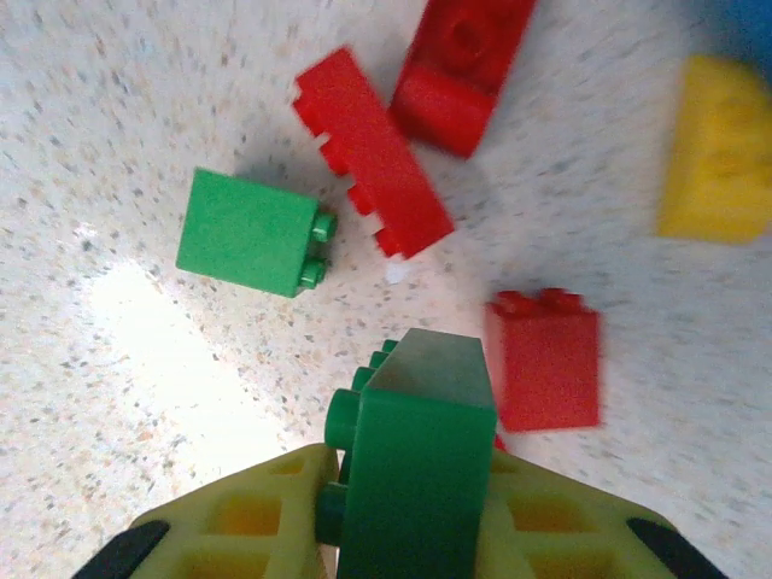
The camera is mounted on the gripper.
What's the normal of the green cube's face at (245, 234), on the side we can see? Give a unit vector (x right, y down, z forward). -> x=-0.01, y=0.13, z=-0.99
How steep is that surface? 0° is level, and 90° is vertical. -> 0 degrees.
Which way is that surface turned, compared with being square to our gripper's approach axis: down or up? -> Up.
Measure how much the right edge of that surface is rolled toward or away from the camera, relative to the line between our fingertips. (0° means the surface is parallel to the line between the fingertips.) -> 0 degrees.
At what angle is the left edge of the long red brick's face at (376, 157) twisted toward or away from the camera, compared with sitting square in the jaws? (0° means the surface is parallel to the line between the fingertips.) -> 1 degree away from the camera.
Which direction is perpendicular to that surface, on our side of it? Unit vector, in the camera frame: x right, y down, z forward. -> x=-0.02, y=0.12, z=-0.99
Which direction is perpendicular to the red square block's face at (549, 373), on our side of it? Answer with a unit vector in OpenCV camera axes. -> x=-0.03, y=0.13, z=-0.99
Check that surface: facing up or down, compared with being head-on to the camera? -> Down.
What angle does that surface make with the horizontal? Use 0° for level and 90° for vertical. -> 1 degree.
